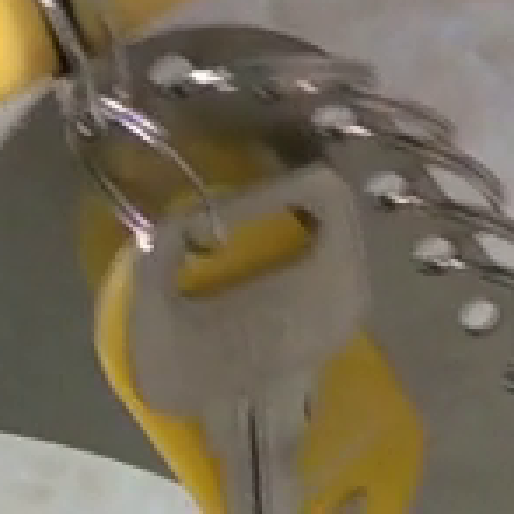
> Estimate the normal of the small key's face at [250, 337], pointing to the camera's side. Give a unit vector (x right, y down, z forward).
(0.47, 0.52, -0.71)
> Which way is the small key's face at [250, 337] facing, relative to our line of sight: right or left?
Right.
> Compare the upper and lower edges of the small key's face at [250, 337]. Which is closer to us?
Upper.
